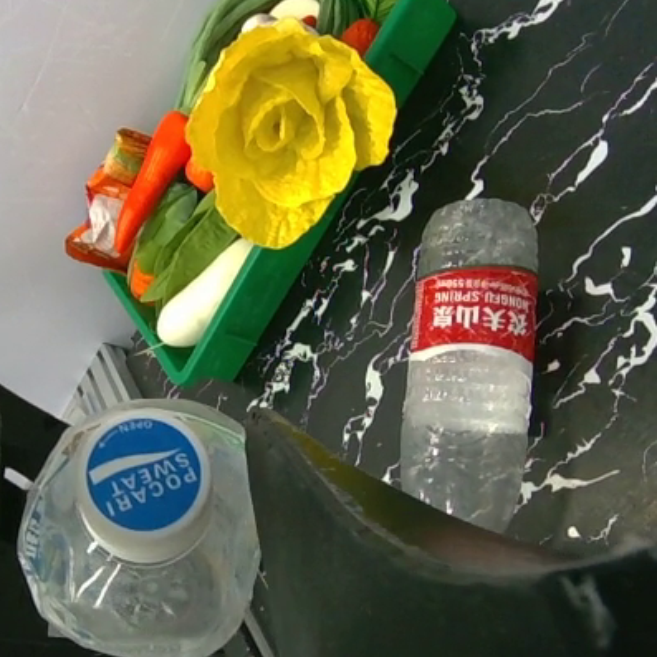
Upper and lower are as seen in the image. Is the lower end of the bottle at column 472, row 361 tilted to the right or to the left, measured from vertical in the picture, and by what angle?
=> To the left by 6 deg
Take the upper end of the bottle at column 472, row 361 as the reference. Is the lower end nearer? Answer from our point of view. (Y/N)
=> Y
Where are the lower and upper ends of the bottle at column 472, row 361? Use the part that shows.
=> column 455, row 523 and column 488, row 199
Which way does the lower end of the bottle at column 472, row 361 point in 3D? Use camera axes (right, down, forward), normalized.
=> [-0.12, 0.98, -0.18]
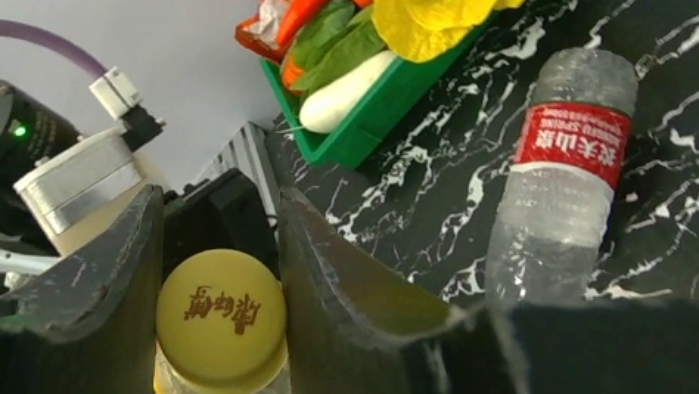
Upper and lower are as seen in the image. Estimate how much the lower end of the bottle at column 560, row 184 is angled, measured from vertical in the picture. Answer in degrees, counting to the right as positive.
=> -14
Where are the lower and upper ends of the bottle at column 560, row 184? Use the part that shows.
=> column 527, row 316 and column 593, row 49
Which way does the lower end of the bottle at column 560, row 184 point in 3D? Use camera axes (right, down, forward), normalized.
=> [-0.28, 0.96, -0.04]
